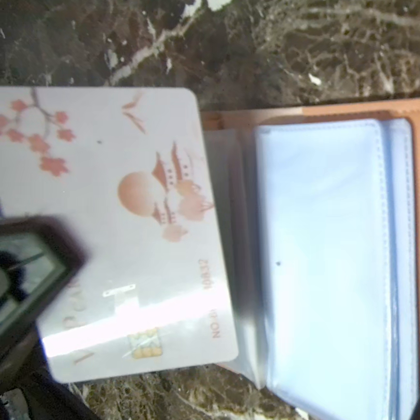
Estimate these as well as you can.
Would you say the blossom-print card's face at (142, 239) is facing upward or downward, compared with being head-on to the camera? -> downward
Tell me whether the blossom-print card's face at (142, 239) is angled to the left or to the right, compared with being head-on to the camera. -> to the left
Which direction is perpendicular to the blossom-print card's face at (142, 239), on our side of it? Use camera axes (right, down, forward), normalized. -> [-0.39, 0.22, -0.89]
